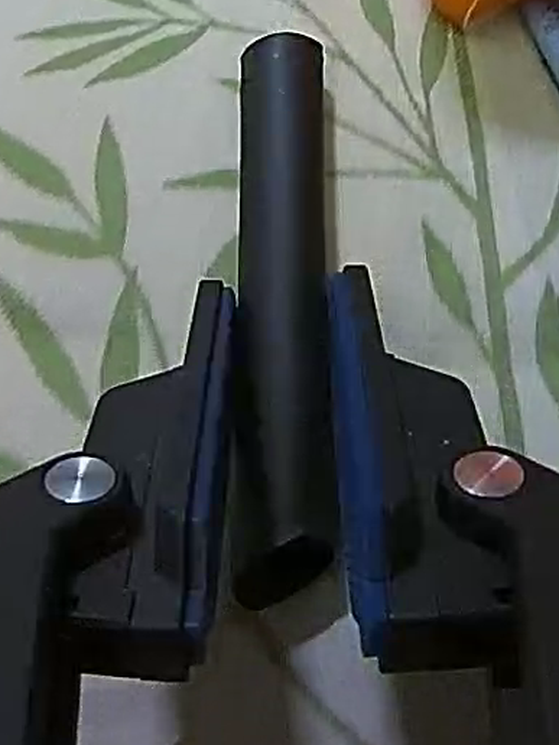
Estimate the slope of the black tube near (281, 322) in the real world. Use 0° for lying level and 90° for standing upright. 4 degrees.
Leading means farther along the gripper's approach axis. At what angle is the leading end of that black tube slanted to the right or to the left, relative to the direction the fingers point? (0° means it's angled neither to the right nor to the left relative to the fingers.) 0 degrees.
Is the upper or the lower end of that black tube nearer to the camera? Lower.
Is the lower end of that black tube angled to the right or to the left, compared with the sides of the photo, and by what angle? Right by 1 degree.
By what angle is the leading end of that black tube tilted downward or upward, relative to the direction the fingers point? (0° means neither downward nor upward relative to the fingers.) Up by 32 degrees.
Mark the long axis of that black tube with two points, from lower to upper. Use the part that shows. (285, 608) and (277, 33)
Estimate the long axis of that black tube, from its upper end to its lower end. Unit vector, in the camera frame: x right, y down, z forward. x=0.01, y=0.91, z=-0.42
